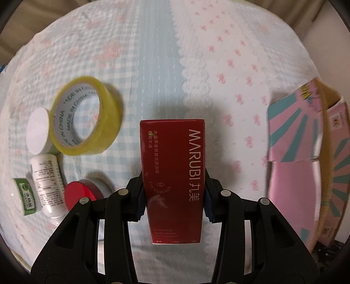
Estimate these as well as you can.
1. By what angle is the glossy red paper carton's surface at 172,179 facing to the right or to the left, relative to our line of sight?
left by 2°
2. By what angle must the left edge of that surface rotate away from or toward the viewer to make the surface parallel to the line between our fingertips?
turn it toward the viewer by 1°
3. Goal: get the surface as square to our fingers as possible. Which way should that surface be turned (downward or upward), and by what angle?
turn it down by 14°
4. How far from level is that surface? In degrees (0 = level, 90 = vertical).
9°
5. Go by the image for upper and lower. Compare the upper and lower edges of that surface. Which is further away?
lower
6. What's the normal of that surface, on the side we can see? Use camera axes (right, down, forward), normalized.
x=-0.01, y=0.08, z=-1.00
